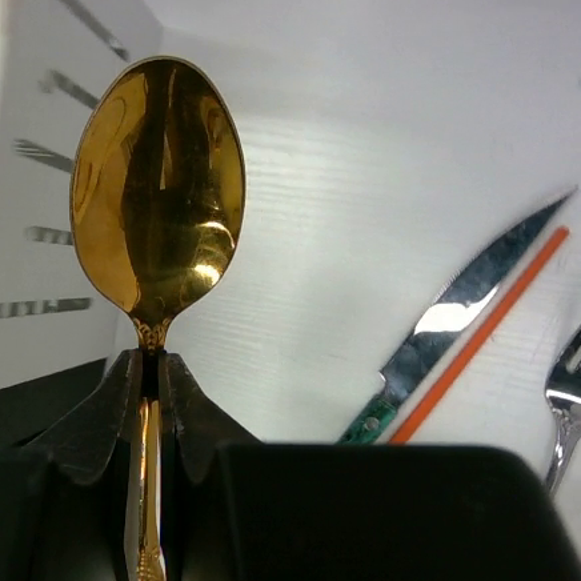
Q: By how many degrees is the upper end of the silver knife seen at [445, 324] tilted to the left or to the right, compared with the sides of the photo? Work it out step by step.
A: Ends: upper [560, 181]; lower [345, 447]
Result: 39° right.
